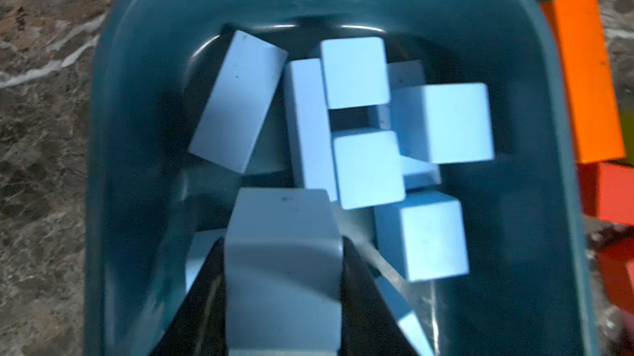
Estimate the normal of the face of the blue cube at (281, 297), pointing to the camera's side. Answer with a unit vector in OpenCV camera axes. [0.13, 0.35, -0.93]
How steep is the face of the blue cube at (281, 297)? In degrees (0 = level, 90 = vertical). 12°
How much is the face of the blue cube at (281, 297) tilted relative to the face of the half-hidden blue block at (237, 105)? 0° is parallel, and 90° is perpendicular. 11°
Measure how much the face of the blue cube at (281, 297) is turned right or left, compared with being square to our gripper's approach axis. 0°
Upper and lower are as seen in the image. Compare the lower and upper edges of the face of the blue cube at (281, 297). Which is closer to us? upper
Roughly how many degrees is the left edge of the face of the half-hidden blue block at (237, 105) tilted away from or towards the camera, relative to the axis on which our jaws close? towards by 6°
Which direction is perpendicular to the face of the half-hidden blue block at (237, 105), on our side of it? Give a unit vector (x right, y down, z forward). [0.24, 0.19, -0.95]
